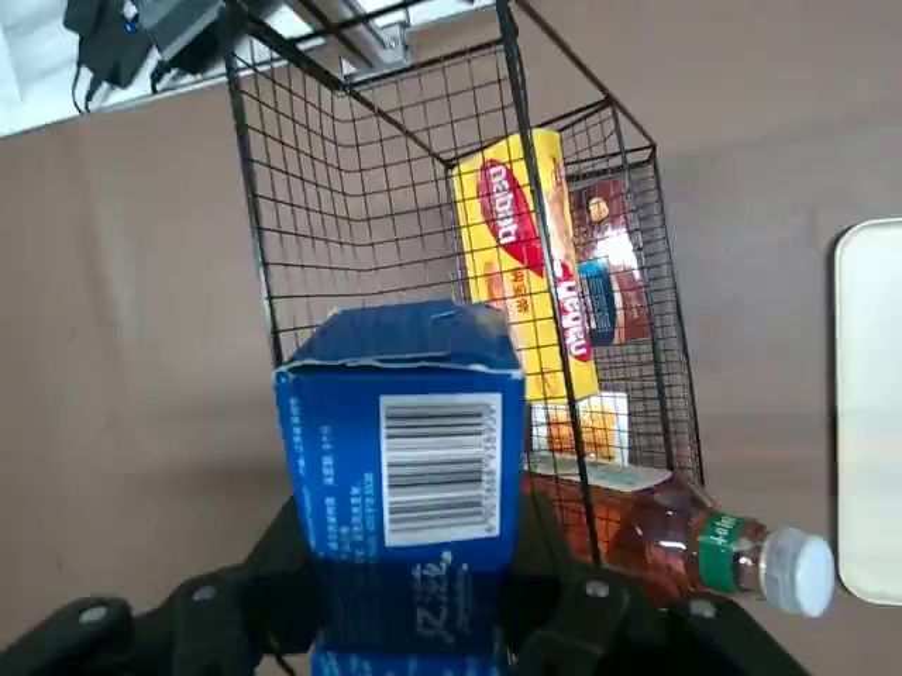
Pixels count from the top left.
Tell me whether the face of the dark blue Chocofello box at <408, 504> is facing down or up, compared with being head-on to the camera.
down

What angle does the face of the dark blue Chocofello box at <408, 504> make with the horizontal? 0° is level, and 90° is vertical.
21°

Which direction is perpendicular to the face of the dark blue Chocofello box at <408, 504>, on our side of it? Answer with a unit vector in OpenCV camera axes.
(0.03, 0.29, -0.96)

